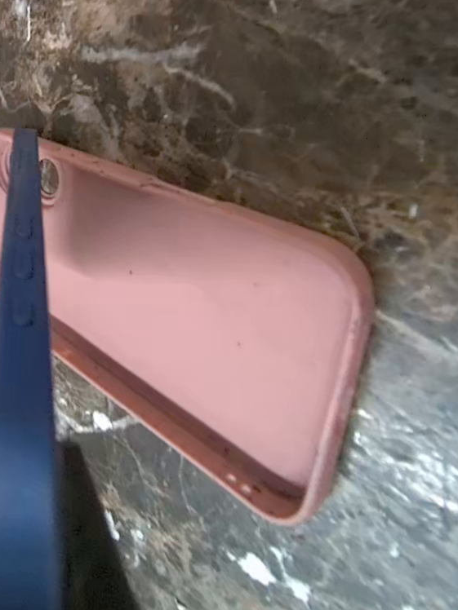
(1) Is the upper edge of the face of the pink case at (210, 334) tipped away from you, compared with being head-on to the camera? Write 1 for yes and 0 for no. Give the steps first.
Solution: Normal (right, down, forward): [-0.53, 0.27, -0.80]
Result: 0
